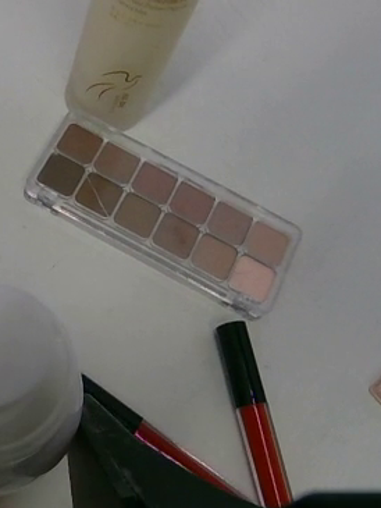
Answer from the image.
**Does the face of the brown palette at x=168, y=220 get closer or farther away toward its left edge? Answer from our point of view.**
Closer

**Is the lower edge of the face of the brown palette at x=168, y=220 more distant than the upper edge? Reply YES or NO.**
NO

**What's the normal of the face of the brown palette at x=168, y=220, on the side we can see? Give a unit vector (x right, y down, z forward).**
(0.39, -0.39, -0.83)

